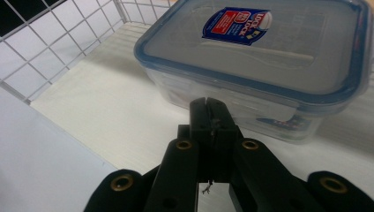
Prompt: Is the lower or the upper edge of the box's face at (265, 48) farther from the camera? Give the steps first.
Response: Normal (right, down, forward): [-0.19, -0.59, -0.79]
Result: upper

